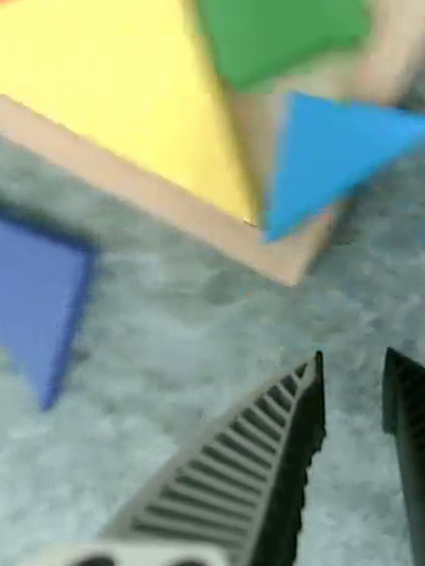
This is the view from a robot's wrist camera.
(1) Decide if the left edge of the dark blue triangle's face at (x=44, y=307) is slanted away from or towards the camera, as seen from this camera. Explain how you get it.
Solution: Normal (right, down, forward): (-0.40, 0.21, -0.89)
Result: away
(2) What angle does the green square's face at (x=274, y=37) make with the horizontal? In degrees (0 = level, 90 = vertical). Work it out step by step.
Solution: Normal (right, down, forward): (-0.40, 0.22, -0.89)
Up: (-0.40, 0.21, -0.89)
Result: 1 deg
